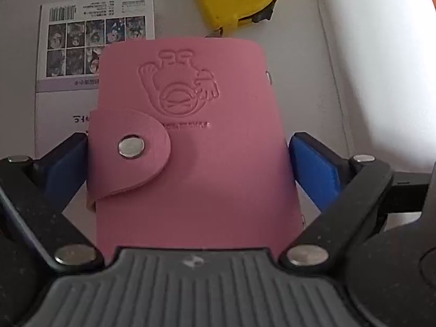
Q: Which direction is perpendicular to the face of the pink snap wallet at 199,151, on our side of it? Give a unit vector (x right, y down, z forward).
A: [0.08, -0.34, -0.94]
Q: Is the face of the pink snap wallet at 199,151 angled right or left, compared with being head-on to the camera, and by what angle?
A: right by 2°
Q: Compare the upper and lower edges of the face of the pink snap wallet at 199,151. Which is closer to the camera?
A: lower
